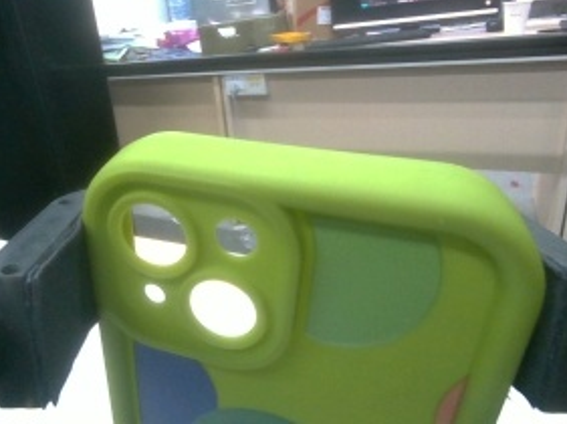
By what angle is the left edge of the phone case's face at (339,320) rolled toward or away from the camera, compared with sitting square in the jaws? 14° away
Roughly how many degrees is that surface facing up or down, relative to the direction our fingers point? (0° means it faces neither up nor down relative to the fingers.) 1° up
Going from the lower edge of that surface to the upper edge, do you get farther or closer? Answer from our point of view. Closer
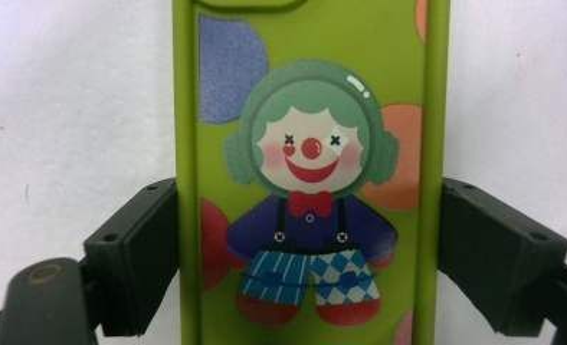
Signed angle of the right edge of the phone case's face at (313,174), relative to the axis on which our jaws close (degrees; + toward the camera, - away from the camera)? 1
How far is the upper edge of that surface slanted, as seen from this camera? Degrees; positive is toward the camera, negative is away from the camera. 6
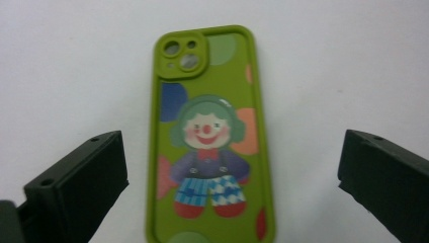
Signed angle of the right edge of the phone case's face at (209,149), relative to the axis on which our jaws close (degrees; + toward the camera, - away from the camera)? 7
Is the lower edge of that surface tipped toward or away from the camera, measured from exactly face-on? Toward
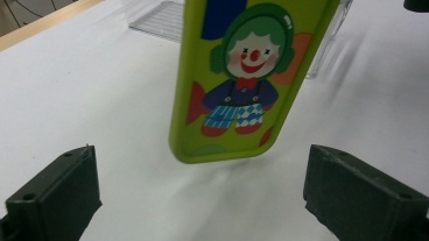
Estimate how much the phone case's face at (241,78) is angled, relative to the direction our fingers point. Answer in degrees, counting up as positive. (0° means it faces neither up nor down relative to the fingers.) -21
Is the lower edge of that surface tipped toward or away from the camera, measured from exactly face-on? Away
